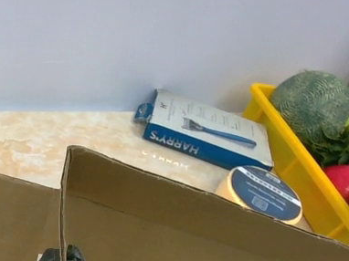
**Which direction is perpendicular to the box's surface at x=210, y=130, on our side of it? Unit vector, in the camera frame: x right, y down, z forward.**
(0.38, -0.77, -0.51)

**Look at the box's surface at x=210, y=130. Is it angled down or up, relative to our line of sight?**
Up.

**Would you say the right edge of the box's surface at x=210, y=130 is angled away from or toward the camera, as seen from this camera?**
Away.

